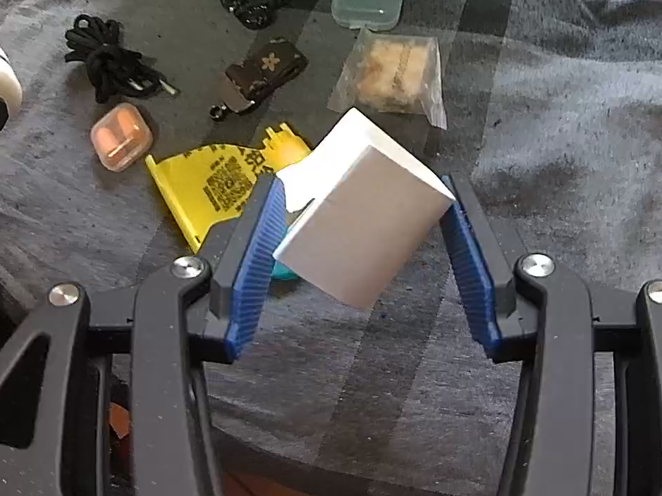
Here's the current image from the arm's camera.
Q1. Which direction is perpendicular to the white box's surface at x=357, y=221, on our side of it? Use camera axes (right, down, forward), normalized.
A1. x=-0.04, y=0.39, z=-0.92

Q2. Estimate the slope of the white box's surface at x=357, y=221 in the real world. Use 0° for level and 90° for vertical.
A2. 32 deg.

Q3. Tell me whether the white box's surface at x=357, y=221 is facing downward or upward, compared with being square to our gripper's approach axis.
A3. Upward.

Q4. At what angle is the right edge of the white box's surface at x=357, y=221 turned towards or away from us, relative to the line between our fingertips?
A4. Away from us by 2 deg.

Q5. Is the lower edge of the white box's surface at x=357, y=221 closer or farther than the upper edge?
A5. Farther.

